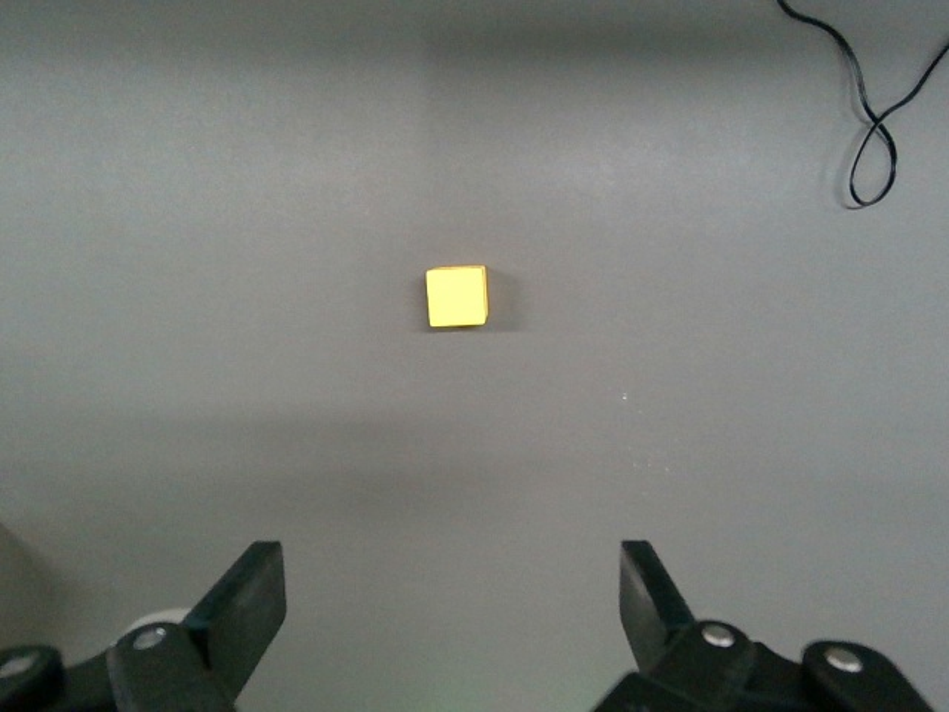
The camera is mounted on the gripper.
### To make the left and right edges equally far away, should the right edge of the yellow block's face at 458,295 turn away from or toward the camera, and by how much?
Turn it away from the camera by 4 degrees.

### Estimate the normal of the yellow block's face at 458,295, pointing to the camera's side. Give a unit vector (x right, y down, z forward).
[-0.04, 0.18, -0.98]

